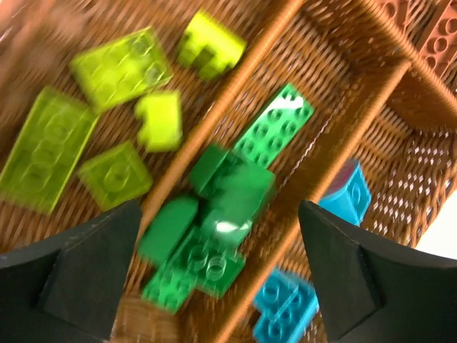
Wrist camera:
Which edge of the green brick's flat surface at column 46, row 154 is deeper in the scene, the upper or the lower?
The lower edge.
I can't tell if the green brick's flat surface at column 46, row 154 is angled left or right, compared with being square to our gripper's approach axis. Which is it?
Right.
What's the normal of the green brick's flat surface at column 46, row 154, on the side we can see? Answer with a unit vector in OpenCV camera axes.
[0.25, 0.22, -0.94]
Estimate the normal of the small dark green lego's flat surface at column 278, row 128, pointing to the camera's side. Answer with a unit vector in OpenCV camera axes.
[0.22, 0.20, -0.96]
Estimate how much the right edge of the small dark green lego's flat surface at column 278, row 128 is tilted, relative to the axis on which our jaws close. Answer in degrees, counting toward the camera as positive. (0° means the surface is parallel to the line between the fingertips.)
-13
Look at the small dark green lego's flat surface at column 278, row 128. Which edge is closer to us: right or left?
The left edge.
